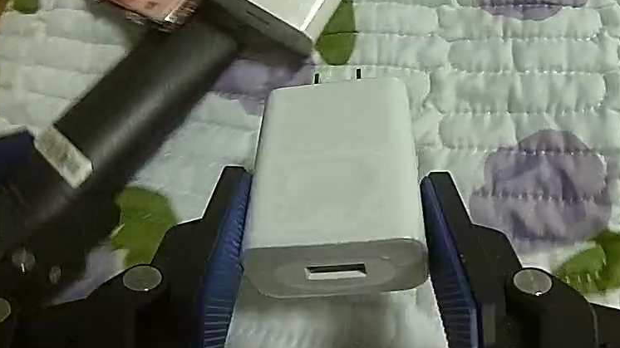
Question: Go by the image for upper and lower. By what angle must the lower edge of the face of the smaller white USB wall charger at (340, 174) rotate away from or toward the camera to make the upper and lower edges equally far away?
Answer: turn it away from the camera by 37°

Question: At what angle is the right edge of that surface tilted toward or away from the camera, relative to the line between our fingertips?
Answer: toward by 7°

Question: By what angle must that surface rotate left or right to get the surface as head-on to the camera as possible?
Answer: turn it right by 8°

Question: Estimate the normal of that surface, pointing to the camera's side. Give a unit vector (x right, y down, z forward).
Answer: [-0.16, -0.60, -0.79]

